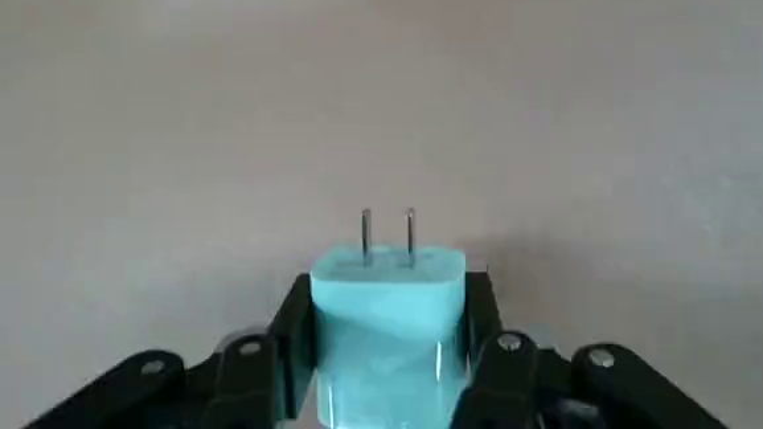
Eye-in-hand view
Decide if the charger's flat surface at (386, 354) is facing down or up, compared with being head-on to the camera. Down.
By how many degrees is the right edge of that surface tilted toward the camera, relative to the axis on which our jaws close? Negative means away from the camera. 4
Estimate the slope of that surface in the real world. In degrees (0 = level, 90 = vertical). 23°.
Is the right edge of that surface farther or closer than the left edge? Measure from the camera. Closer.
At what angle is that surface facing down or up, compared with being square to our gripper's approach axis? Down by 1°.
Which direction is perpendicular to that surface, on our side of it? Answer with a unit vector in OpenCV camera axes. [-0.15, 0.32, -0.94]
